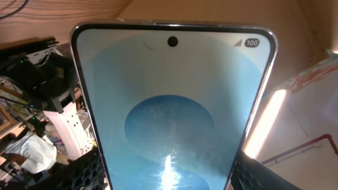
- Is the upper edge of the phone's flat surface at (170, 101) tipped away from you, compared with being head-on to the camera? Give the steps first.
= Normal (right, down, forward): (-0.03, 0.47, -0.88)
Result: no
